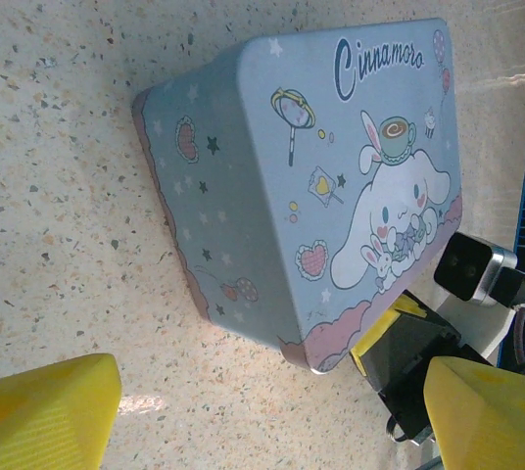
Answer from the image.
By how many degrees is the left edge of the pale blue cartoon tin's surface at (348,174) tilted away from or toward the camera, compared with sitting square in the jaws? toward by 45 deg
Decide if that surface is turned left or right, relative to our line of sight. right
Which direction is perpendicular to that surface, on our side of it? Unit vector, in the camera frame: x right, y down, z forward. (0.69, 0.08, -0.72)
